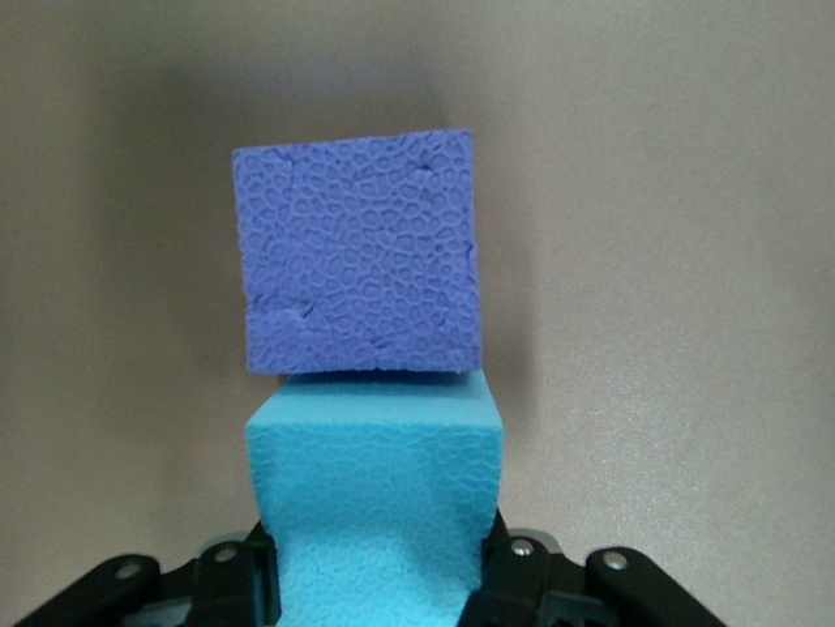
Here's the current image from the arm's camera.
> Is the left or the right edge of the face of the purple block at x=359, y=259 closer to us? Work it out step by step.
Normal (right, down, forward): (-0.13, 0.04, -0.99)
Result: right
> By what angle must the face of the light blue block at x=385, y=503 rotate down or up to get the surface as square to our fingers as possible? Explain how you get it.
Normal (right, down, forward): (-0.02, 0.15, -0.99)
Fingers: (0.00, -0.11, 0.99)
Result: turn it up by 2 degrees
